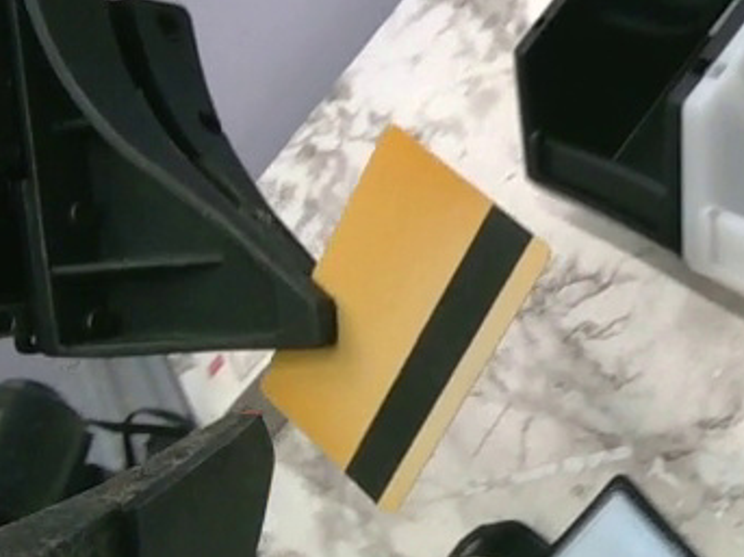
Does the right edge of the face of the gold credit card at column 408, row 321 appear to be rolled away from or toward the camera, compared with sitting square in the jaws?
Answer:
Toward
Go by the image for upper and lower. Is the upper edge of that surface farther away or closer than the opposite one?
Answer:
Closer
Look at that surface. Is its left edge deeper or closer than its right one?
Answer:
Deeper
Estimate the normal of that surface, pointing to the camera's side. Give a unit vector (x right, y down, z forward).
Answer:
x=-0.63, y=0.12, z=-0.77
